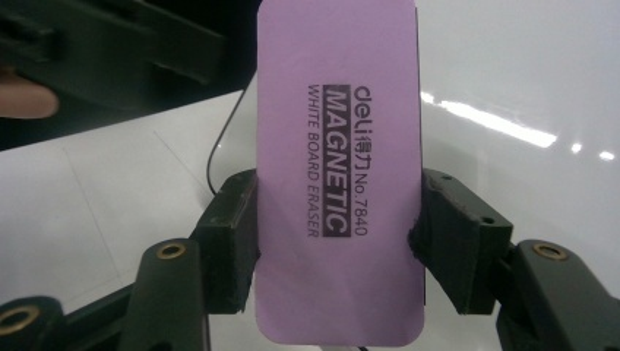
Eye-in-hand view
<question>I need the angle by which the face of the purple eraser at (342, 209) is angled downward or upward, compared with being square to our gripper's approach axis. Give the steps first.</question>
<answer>Normal (right, down, forward): x=-0.08, y=0.09, z=-0.99
Fingers: x=-0.01, y=-0.30, z=0.96
Result: Upward by 12°.</answer>
